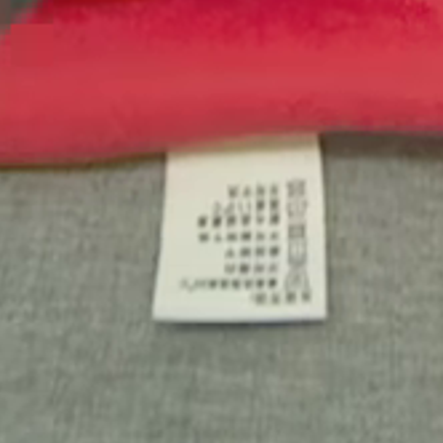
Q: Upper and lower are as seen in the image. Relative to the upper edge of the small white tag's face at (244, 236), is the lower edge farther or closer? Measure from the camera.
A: closer
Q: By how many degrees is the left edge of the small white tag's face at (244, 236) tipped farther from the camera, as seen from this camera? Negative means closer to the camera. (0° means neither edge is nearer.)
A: 10
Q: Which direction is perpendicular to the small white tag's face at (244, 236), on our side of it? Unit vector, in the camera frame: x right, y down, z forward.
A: (-0.17, -0.46, -0.87)
